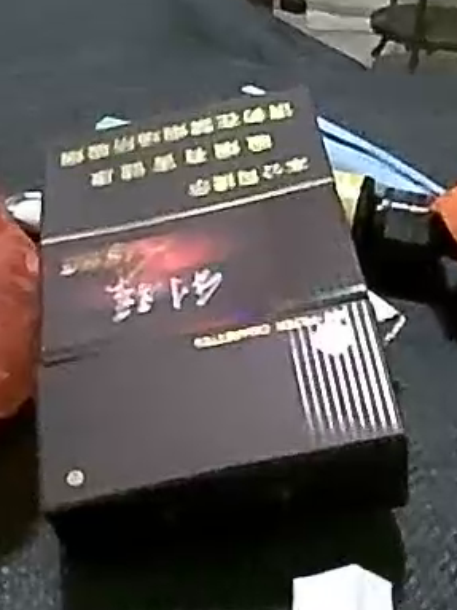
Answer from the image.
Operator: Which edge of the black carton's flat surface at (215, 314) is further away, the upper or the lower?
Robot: Upper.
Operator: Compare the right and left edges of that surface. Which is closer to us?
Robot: Right.
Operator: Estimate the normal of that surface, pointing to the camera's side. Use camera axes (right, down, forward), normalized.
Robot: [-0.18, -0.66, -0.73]
